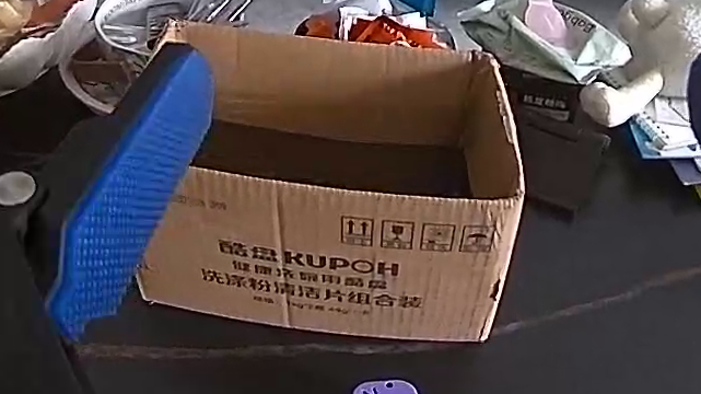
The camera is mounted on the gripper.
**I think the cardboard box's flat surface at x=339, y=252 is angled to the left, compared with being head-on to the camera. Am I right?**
Yes.

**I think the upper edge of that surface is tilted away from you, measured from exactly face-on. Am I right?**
No.

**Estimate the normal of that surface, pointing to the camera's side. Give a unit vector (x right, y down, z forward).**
[-0.10, 0.72, -0.68]

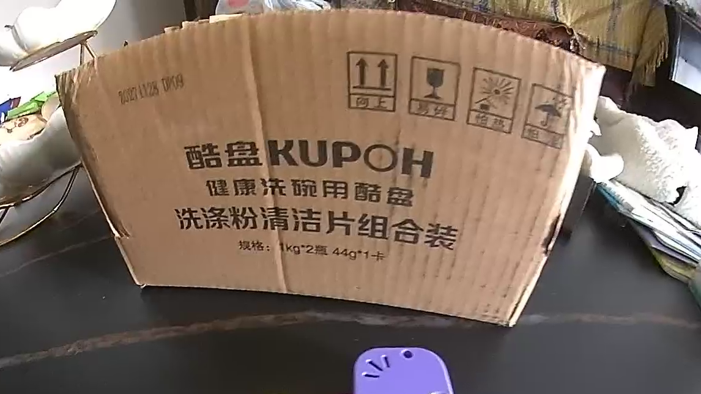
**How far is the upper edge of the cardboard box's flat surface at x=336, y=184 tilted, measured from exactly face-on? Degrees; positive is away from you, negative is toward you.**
-28

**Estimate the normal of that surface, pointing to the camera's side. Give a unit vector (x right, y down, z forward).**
[-0.13, 0.49, -0.86]

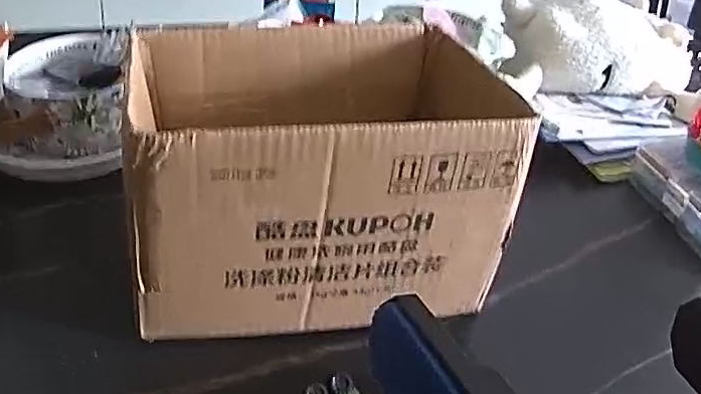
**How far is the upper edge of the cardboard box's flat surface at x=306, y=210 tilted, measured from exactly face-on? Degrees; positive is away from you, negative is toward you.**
-39

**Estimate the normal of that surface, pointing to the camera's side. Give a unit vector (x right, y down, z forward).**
[0.25, 0.60, -0.76]

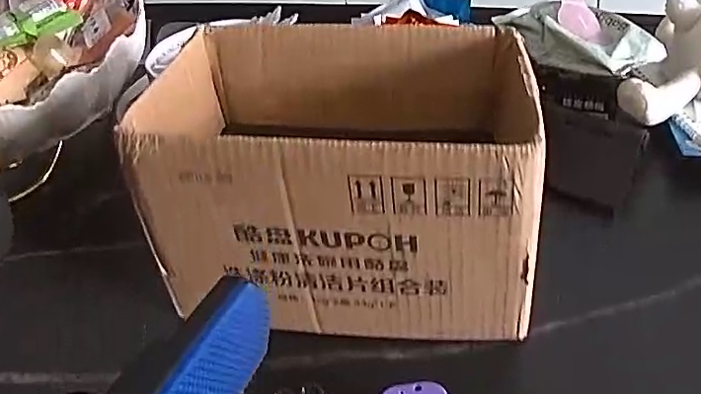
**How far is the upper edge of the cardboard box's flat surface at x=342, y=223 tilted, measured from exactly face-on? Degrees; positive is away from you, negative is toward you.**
-43

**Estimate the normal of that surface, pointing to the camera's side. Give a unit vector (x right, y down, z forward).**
[-0.17, 0.64, -0.75]

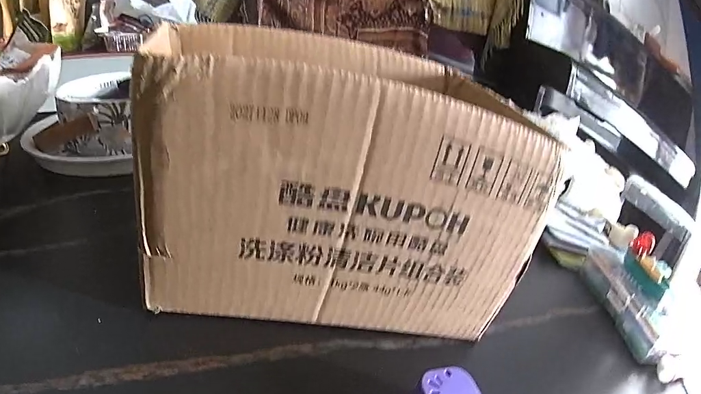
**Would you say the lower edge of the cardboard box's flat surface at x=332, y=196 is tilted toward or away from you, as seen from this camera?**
Away.

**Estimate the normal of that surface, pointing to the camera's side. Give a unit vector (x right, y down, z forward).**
[0.22, 0.50, -0.84]

